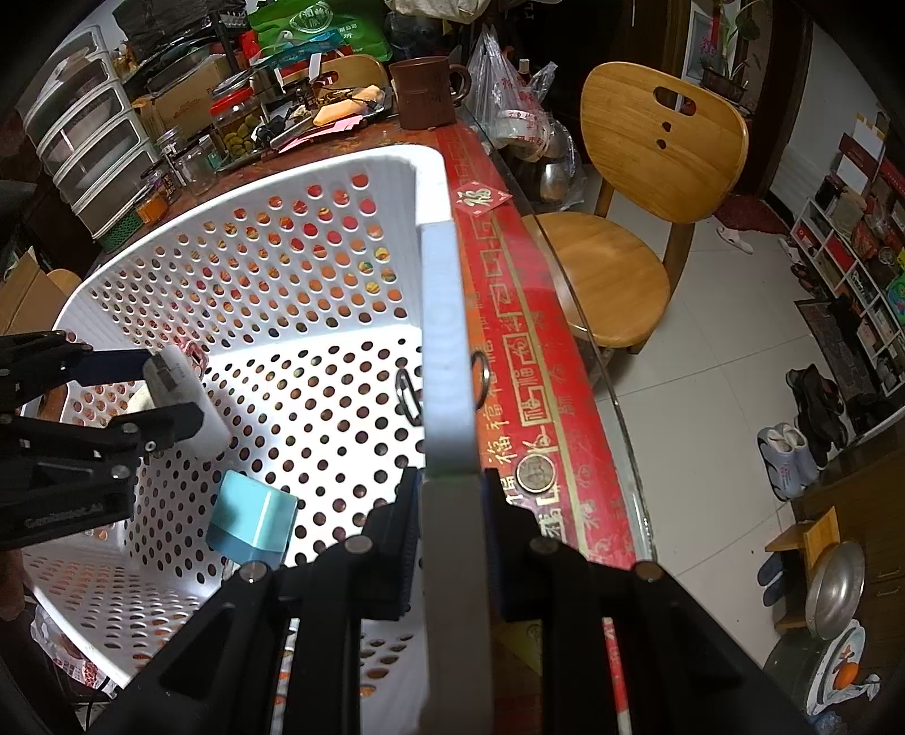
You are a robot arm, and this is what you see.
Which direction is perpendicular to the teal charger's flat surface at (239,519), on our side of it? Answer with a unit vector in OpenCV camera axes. [-0.19, -0.36, -0.91]
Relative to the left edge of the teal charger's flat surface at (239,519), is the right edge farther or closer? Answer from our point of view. closer
